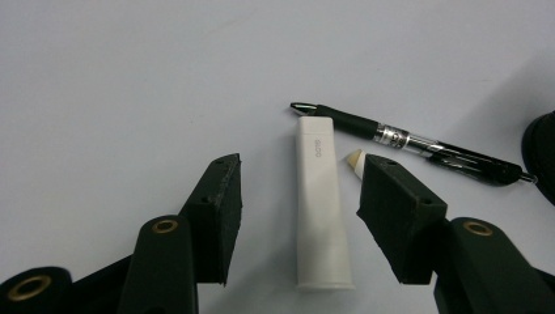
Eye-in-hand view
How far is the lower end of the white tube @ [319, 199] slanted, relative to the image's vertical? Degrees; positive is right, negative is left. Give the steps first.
Ends: lower [324, 289]; upper [313, 116]
Result: 4
